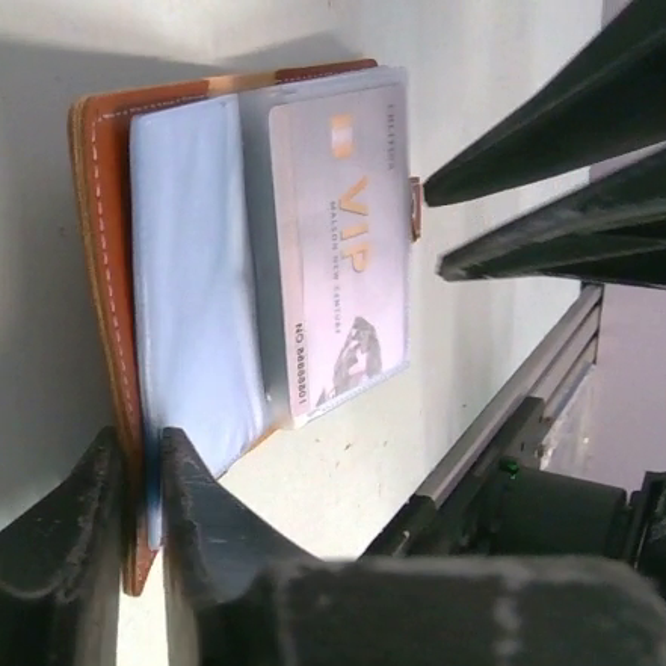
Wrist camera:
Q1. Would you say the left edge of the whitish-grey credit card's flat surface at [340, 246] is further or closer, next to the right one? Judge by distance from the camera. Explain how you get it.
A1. Normal (right, down, forward): [0.81, 0.15, -0.57]
Result: closer

